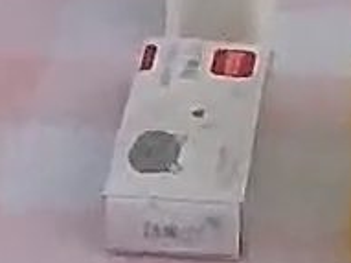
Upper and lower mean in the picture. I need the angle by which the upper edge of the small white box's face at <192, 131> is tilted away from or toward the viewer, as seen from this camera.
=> 50 degrees away from the viewer
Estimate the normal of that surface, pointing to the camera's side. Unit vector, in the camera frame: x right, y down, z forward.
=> x=-0.03, y=-0.76, z=-0.65
